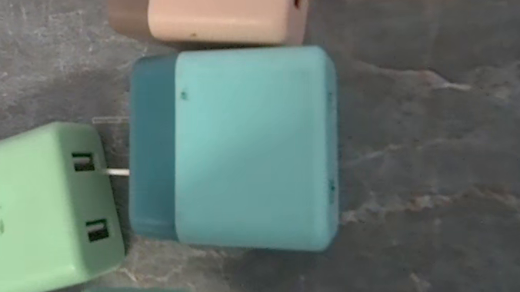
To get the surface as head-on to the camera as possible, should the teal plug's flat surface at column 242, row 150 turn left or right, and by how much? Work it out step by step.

Normal (right, down, forward): x=-0.18, y=-0.01, z=-0.98
Result: turn it 12° right

